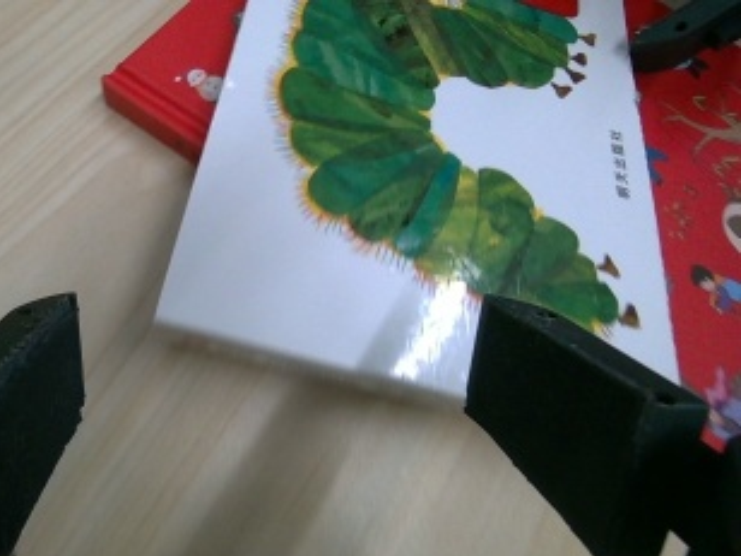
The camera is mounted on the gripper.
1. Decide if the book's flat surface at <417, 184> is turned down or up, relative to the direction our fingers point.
up
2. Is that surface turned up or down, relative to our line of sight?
up
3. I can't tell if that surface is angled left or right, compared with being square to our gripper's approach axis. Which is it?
right
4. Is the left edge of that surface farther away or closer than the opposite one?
closer
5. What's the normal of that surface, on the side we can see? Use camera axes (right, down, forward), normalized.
x=0.35, y=-0.37, z=-0.86
